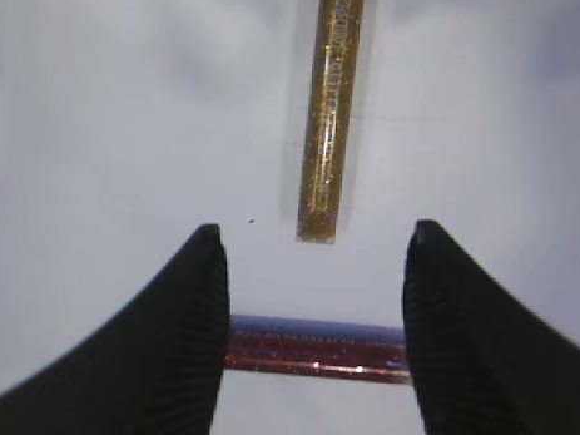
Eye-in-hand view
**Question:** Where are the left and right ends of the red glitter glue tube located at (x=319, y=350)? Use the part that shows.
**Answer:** (x=228, y=342) and (x=410, y=358)

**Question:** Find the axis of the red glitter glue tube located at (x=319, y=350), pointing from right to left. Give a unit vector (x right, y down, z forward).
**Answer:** (-0.99, -0.08, 0.10)

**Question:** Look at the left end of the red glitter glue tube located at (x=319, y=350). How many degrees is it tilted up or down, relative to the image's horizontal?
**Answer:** Up by 5 degrees

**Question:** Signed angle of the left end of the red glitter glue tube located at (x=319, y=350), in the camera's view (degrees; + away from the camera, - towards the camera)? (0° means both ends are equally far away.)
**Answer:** 2

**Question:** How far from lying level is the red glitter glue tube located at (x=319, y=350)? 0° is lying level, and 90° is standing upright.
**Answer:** 0 degrees

